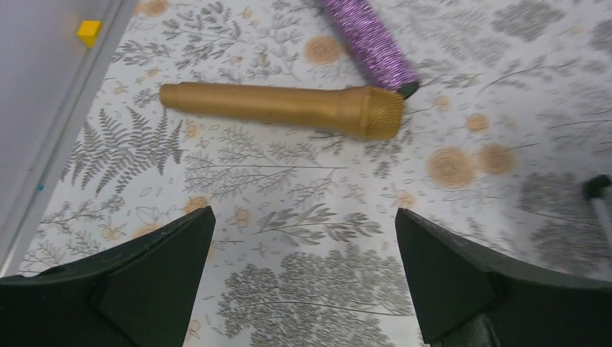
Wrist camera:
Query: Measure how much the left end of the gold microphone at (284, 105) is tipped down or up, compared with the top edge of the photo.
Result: 6 degrees up.
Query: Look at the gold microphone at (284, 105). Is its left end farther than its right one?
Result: Yes.
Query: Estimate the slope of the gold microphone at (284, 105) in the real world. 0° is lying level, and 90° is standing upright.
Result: 6 degrees.
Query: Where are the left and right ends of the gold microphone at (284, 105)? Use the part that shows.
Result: (159, 93) and (402, 118)
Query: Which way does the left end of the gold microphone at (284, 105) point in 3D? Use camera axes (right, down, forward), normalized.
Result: (-0.95, -0.16, 0.27)
